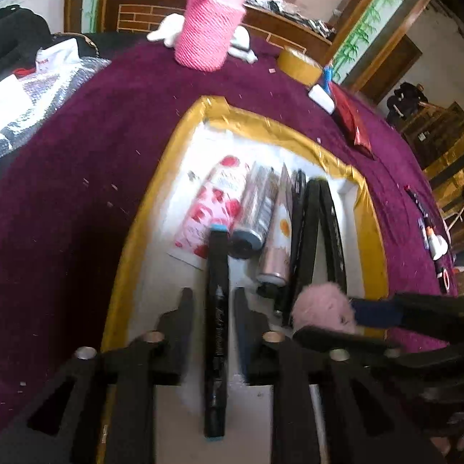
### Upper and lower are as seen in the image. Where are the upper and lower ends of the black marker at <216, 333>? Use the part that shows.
<218, 225> and <213, 438>

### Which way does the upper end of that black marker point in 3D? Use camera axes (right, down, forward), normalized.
(-0.01, -0.92, 0.40)

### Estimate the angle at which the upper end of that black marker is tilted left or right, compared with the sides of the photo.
1 degree right.

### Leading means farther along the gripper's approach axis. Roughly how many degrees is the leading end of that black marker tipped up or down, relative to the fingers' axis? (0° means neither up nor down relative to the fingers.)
53 degrees up.

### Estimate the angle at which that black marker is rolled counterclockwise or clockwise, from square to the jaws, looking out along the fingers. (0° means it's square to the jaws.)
1 degree clockwise.

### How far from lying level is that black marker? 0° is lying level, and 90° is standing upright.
1 degree.

